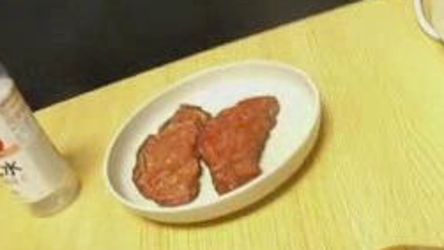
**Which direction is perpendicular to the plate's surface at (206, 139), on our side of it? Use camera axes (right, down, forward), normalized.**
(-0.34, -0.71, -0.62)

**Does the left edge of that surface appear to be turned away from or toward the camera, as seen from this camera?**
away

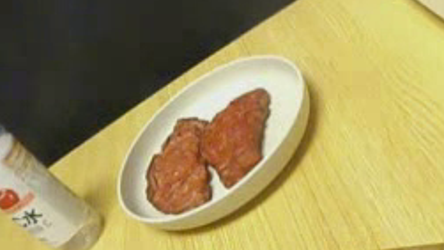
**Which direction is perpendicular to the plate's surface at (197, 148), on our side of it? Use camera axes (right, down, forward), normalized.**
(-0.57, -0.64, -0.52)

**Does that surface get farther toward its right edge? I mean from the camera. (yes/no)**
no

